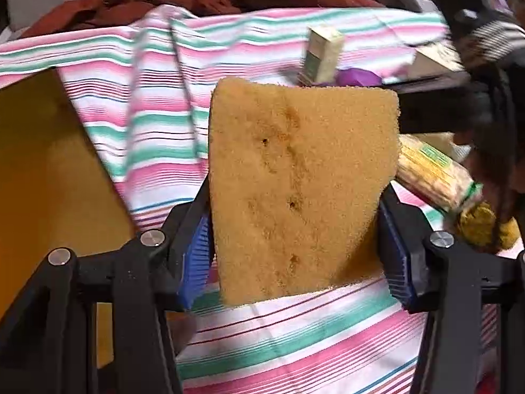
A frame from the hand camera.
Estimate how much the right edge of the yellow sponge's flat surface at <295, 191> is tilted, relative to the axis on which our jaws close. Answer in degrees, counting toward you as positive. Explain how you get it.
Normal (right, down, forward): x=0.03, y=0.02, z=-1.00
Line between the fingertips: x=1.00, y=0.02, z=-0.08
Result: -7
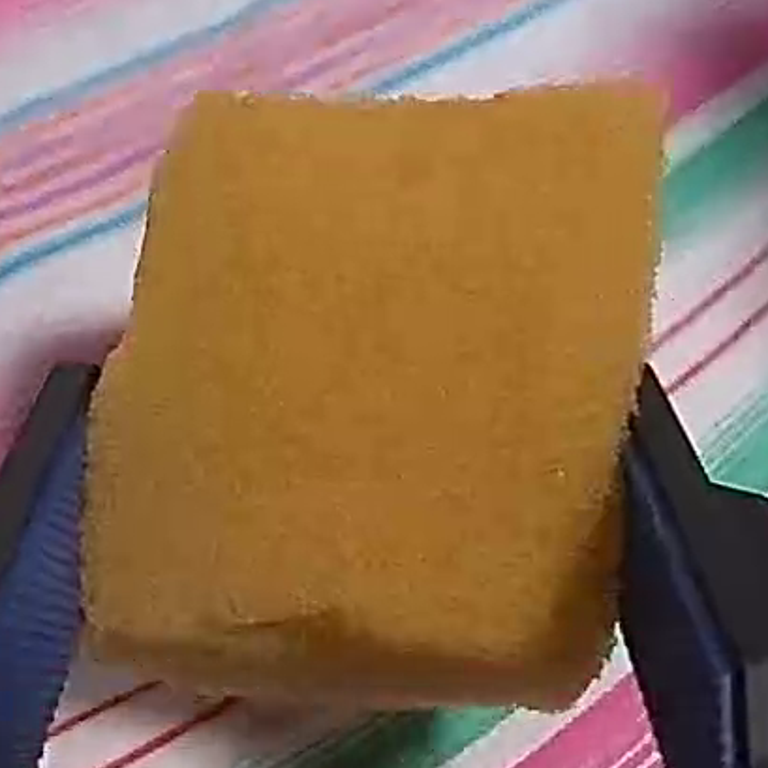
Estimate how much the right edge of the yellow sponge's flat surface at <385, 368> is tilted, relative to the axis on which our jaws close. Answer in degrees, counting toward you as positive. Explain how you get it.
Normal (right, down, forward): x=-0.09, y=-0.33, z=-0.94
Line between the fingertips: x=1.00, y=0.00, z=0.05
Result: 8
